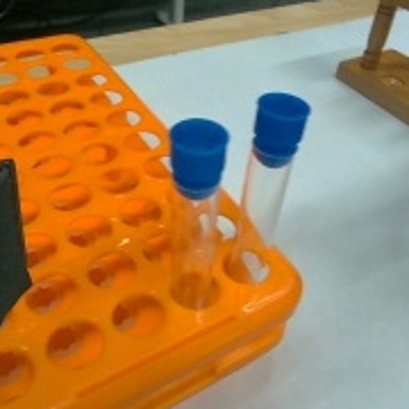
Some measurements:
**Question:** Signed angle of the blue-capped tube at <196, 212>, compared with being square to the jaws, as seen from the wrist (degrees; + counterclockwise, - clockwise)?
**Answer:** -3

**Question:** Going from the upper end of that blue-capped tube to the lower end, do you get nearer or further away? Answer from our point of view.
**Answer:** Further away

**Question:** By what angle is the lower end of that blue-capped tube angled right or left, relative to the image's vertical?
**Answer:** Left by 2°

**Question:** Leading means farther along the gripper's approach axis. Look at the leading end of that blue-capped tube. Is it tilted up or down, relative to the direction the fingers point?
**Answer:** Down

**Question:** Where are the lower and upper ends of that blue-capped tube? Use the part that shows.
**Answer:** <192, 310> and <200, 119>

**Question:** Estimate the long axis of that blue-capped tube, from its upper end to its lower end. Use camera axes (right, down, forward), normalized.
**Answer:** (-0.04, 0.69, 0.72)

